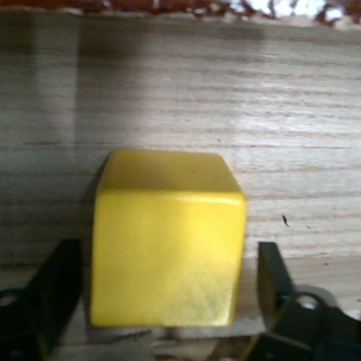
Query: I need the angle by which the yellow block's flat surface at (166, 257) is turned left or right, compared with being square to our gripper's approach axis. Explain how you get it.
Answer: Normal (right, down, forward): (0.09, 0.30, -0.95)
Fingers: (0.03, -0.28, 0.96)
Result: 7 degrees right.
